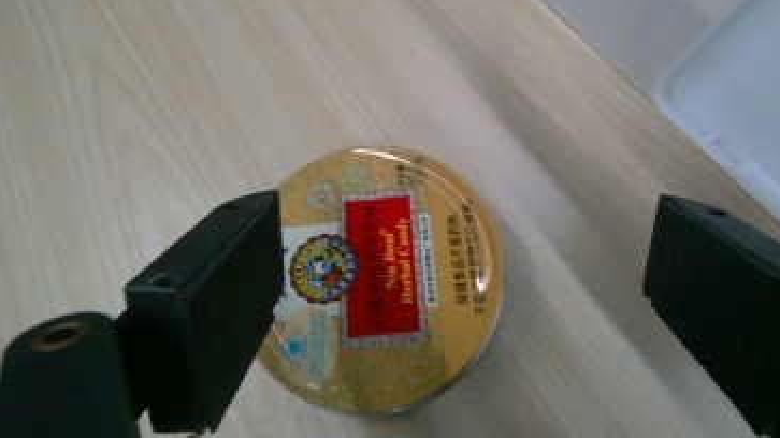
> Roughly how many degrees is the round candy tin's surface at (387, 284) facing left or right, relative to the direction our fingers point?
5 degrees left.
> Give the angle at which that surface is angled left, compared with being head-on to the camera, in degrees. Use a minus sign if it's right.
7
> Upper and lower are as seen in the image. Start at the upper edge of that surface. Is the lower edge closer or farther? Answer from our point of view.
Closer.
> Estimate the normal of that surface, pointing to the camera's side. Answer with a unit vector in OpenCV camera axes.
(-0.11, -0.33, -0.94)
